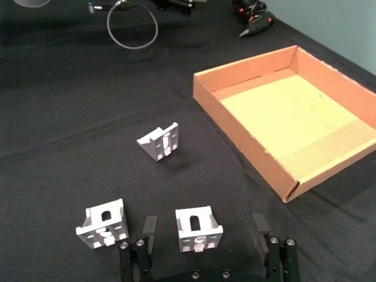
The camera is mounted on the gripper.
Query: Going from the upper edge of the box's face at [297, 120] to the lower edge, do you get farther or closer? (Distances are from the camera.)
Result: closer
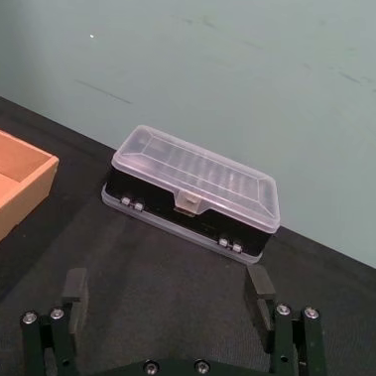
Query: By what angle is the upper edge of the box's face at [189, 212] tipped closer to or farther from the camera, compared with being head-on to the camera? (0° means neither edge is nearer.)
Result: closer to the camera by 34°
